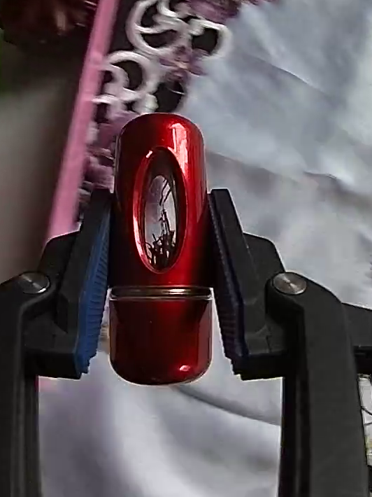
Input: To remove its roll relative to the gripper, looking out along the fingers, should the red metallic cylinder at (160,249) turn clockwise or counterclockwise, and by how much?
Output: turn it 1 deg counterclockwise
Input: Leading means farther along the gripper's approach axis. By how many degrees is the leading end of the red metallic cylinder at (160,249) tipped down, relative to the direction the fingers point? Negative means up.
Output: -55
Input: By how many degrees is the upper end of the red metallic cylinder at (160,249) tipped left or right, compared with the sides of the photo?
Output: 1 deg right
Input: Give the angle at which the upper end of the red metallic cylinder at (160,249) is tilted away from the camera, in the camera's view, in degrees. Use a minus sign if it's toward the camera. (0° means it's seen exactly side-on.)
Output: -1
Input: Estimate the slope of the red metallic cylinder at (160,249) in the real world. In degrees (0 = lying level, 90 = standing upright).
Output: 12 deg
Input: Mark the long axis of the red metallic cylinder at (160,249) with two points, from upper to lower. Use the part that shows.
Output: (161,113) and (158,383)
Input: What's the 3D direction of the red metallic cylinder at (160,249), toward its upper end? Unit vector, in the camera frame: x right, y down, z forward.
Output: [0.00, -1.00, -0.02]
